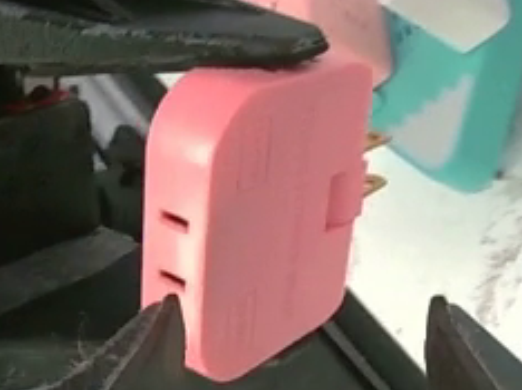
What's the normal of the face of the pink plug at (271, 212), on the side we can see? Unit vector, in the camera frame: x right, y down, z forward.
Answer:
(0.75, 0.29, -0.59)
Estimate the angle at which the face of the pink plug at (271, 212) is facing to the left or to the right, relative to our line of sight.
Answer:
to the right by 53 degrees
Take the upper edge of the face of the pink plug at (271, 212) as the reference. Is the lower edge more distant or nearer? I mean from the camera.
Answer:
more distant
